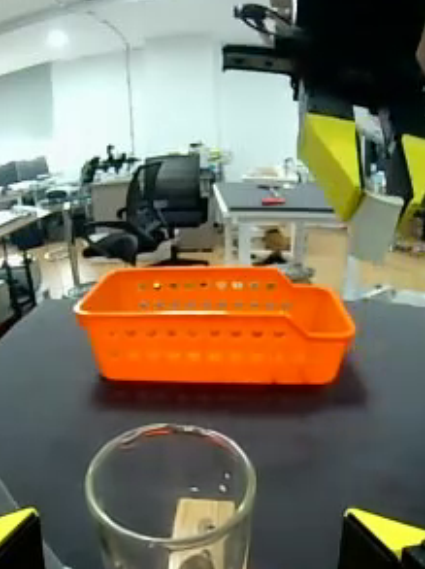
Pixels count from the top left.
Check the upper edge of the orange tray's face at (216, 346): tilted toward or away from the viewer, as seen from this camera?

toward the viewer

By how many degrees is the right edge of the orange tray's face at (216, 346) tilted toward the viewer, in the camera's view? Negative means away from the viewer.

5

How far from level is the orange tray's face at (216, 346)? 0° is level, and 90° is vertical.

80 deg

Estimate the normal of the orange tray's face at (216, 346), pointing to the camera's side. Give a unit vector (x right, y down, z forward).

[-0.07, 0.50, -0.87]

